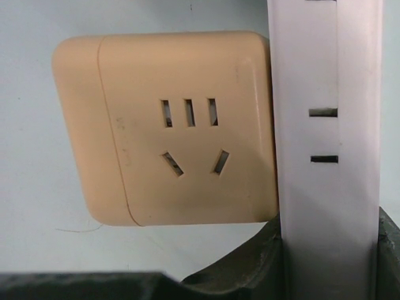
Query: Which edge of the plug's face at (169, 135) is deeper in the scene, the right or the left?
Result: left
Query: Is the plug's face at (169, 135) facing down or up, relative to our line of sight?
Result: down
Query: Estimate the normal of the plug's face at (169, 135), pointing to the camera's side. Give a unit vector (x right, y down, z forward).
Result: x=-0.33, y=0.21, z=-0.92
